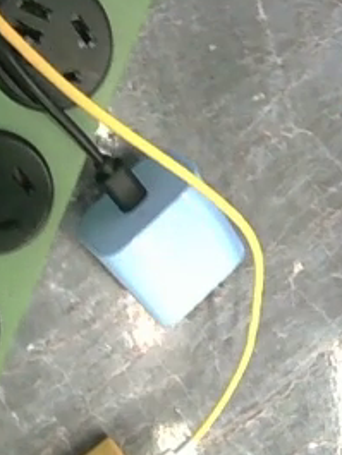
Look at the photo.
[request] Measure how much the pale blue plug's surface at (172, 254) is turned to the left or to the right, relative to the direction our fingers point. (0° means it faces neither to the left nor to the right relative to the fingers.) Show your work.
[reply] Normal (right, down, forward): (0.40, 0.38, -0.83)
Fingers: (0.00, -0.71, 0.70)
Result: 25 deg to the right.
